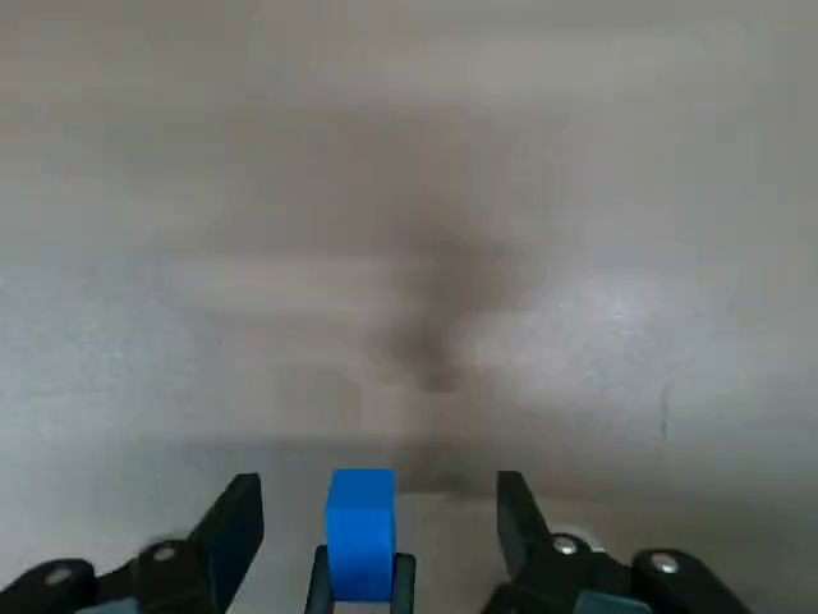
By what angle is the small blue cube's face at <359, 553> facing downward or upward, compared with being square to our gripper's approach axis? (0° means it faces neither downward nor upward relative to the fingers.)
Down by 4°
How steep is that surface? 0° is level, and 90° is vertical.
10°
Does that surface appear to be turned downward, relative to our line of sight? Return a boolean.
True
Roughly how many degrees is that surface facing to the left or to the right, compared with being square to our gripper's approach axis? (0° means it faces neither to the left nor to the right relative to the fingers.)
Right by 1°
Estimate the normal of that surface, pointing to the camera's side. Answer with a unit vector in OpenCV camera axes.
(0.01, 0.18, -0.98)
